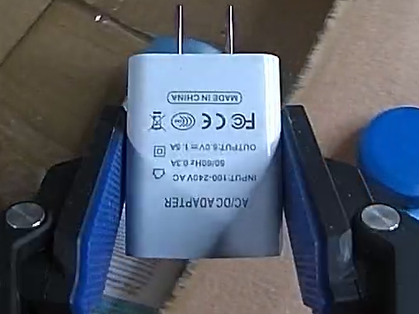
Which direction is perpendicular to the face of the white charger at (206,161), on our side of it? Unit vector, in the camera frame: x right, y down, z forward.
[0.00, -0.11, -0.99]
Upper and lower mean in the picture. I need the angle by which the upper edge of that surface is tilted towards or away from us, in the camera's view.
6 degrees away.
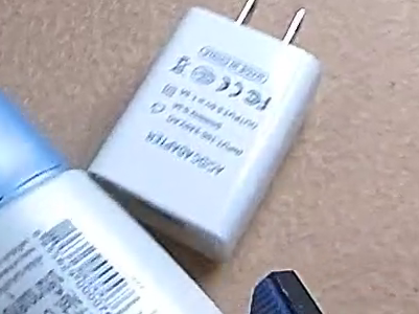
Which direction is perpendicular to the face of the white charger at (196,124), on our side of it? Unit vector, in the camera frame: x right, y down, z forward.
[-0.03, -0.38, -0.93]
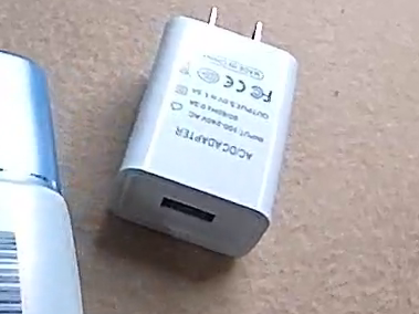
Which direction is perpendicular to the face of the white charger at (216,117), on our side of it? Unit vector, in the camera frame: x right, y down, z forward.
[0.24, -0.53, -0.82]
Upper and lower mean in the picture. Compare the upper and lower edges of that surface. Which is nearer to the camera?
Lower.
